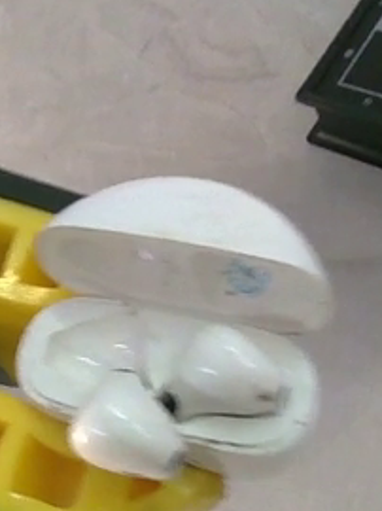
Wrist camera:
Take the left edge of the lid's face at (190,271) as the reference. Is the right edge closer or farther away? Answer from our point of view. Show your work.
Normal (right, down, forward): x=-0.25, y=0.72, z=-0.65
Result: closer

